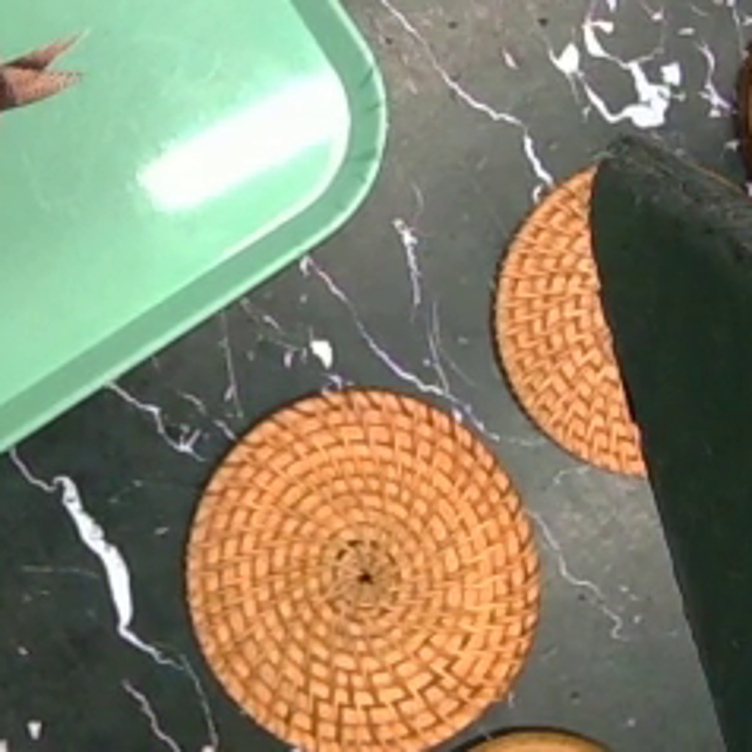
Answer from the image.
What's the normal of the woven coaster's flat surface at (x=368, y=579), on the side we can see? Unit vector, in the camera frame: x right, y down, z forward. (0.09, 0.10, -0.99)
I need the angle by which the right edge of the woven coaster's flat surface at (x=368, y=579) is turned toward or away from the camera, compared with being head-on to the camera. 4° away
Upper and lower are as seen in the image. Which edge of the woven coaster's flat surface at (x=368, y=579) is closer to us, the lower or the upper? upper
